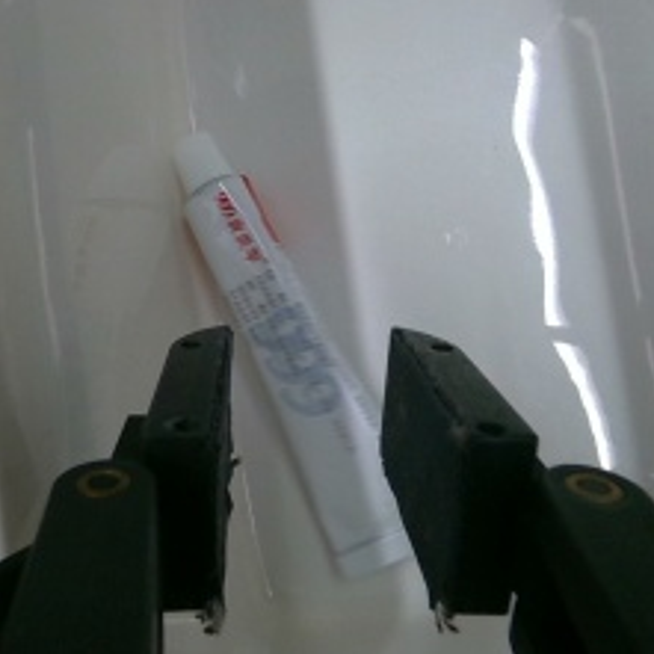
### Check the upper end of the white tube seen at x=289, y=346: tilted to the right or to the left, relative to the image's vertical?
To the left.

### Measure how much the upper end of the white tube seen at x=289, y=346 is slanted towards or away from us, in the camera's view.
1° towards us.

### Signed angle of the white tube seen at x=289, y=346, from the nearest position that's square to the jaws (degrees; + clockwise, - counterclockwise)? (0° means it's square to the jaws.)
-25

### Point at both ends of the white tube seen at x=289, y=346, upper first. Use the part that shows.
x=195, y=134 and x=385, y=565

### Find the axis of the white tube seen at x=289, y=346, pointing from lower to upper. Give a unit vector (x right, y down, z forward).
(-0.40, -0.91, -0.01)

